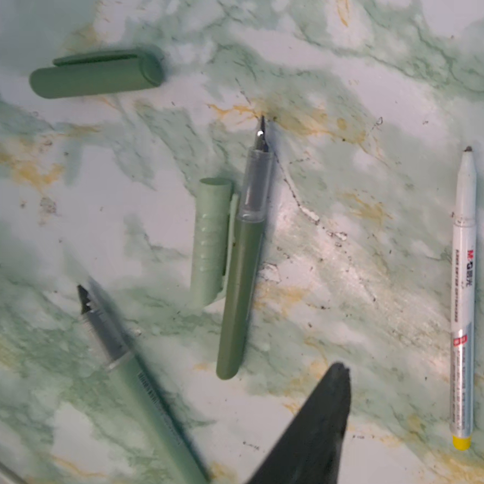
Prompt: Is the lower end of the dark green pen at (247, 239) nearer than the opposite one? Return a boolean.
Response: False

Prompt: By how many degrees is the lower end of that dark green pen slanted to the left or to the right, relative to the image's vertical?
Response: 9 deg left

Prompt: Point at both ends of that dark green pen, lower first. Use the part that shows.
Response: (226, 379) and (266, 118)

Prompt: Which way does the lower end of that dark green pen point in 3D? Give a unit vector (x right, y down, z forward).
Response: x=-0.10, y=0.91, z=0.41

